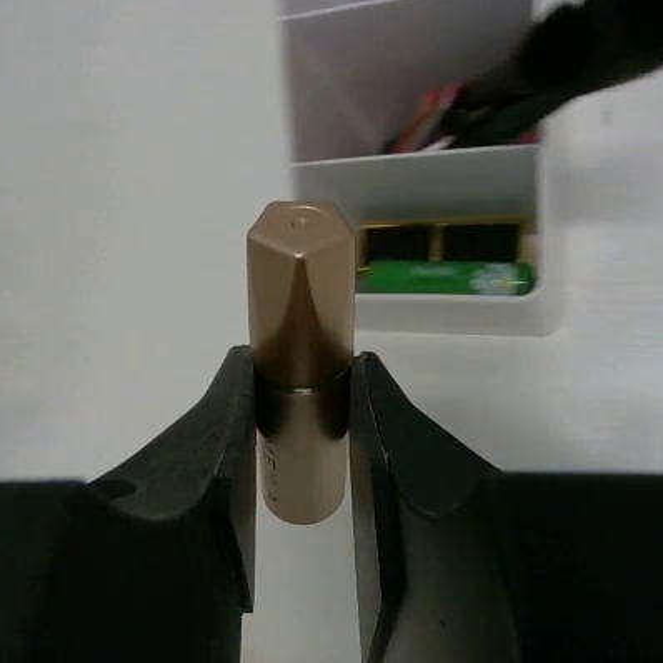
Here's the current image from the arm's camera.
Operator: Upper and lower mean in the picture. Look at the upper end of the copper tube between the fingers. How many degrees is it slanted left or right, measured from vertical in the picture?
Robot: Left by 2°
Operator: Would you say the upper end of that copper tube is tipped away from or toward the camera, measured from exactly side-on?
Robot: Toward
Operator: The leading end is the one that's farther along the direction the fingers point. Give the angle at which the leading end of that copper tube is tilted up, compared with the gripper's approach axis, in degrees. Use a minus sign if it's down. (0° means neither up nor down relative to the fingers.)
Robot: 72
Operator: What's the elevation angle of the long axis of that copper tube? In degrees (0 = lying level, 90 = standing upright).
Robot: 44°
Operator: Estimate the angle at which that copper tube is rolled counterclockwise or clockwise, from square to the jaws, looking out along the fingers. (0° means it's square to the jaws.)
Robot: Counterclockwise by 1°
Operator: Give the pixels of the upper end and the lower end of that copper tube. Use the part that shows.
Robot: (296, 201) and (306, 524)
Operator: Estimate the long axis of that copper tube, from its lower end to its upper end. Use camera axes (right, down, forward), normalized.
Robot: x=0.00, y=-0.80, z=-0.60
